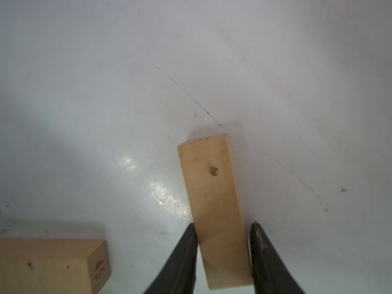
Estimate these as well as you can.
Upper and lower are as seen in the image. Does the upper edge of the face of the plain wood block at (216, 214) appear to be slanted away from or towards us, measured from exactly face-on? Towards us.
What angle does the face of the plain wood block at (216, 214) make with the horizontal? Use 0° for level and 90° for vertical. 3°.
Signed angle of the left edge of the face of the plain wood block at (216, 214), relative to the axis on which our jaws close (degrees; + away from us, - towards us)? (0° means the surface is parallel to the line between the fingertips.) 3
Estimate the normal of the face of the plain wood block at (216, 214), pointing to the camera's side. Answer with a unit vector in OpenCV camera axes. [-0.19, 0.16, -0.97]
